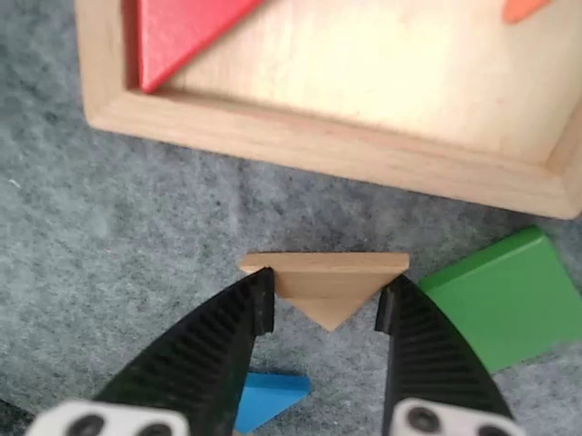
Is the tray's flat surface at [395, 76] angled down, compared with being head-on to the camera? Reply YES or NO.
YES
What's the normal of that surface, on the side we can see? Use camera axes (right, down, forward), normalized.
x=-0.06, y=0.51, z=-0.86
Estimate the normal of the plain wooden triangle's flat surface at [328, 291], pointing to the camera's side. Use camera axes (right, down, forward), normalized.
x=-0.14, y=0.55, z=-0.82
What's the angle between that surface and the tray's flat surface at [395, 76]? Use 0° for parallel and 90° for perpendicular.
5 deg.
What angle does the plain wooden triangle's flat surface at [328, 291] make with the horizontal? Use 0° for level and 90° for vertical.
5 deg.
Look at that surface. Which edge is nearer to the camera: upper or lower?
The upper edge.
